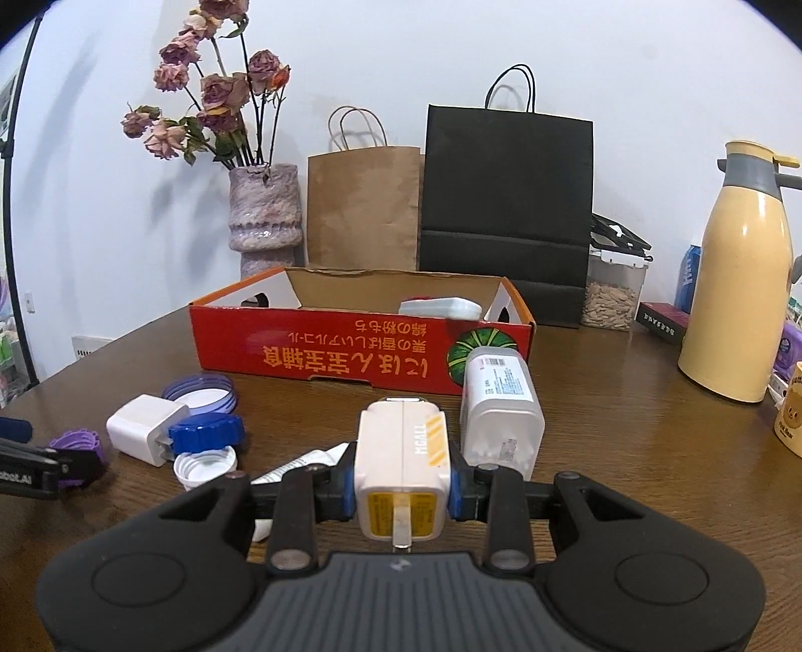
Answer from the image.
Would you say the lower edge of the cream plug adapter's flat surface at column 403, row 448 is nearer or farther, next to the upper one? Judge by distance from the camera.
nearer
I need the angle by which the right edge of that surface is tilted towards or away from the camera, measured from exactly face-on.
away by 3°
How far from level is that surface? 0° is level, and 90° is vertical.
13°
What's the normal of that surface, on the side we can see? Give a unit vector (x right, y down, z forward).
(0.03, -0.85, -0.52)
